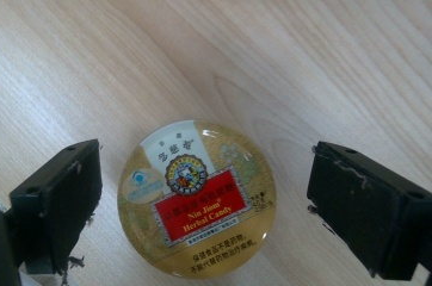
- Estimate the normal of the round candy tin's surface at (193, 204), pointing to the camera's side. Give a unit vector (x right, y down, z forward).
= x=0.15, y=-0.02, z=-0.99
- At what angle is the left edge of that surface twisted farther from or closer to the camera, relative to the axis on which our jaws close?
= 0 degrees
